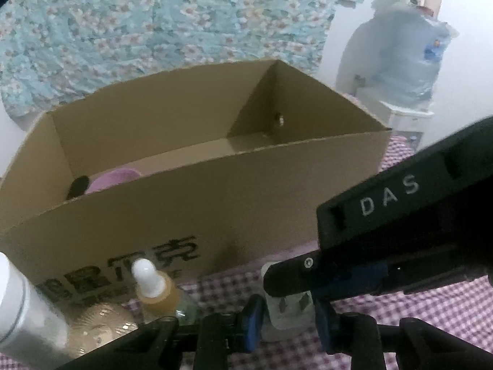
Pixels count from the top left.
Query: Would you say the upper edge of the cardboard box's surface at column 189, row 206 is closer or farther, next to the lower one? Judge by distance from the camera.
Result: Closer.
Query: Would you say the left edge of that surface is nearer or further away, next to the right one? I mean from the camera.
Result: Nearer.
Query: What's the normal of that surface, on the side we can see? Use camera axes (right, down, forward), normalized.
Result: [0.35, 0.61, -0.71]
